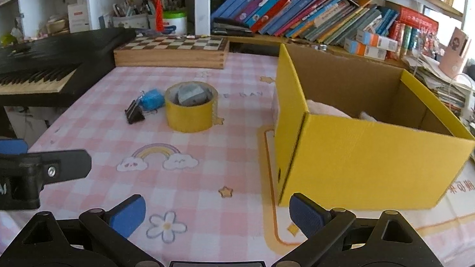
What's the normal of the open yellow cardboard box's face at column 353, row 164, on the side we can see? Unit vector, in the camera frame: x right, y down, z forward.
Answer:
x=-0.08, y=0.59, z=-0.80
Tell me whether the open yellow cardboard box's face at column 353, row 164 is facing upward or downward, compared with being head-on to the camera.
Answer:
Downward
